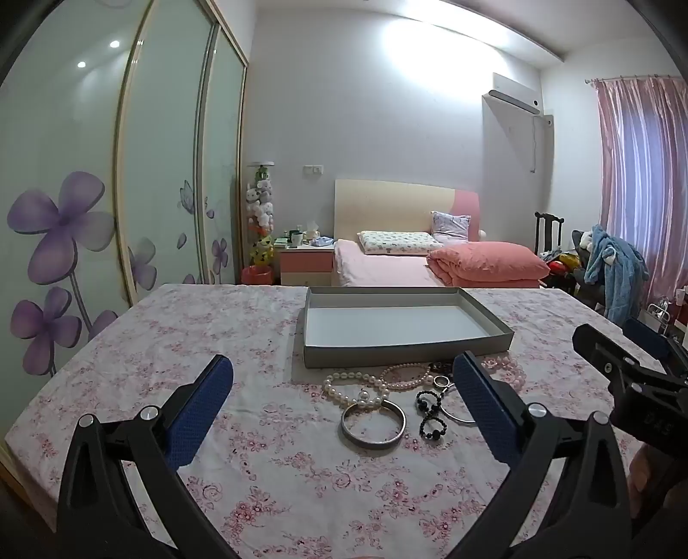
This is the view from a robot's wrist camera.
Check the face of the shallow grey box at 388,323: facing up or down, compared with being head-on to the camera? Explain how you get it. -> Normal (right, down, forward): (0.03, -0.94, -0.35)
Result: Up
